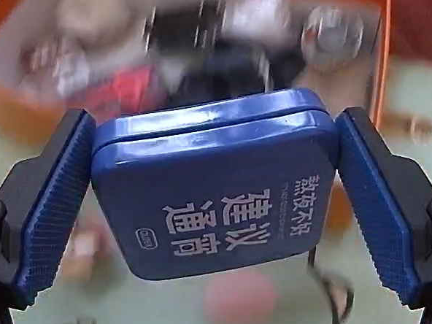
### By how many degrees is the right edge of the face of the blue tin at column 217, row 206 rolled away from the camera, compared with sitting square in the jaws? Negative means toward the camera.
9

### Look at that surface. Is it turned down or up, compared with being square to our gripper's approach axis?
Down.

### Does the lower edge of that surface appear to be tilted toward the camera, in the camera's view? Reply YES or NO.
NO

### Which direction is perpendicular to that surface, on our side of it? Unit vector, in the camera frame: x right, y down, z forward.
(0.16, 0.72, -0.68)

